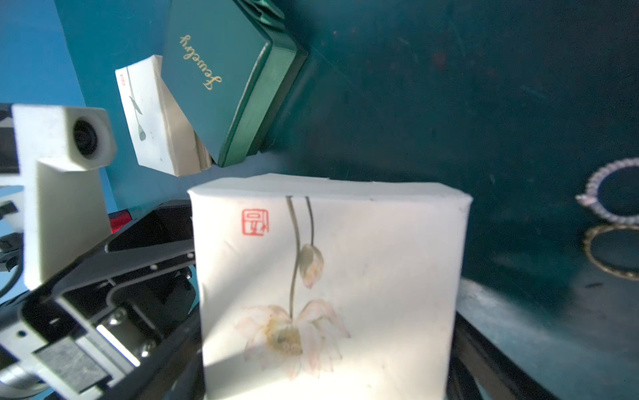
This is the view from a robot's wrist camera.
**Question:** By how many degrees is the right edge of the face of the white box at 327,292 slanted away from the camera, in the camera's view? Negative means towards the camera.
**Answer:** 0

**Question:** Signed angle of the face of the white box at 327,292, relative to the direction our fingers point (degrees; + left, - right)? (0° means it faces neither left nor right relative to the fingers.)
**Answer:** 2

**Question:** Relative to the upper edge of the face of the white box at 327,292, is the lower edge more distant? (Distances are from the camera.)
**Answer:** yes

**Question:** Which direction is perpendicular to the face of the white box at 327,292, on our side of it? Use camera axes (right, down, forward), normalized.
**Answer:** (-0.03, 0.12, -0.99)

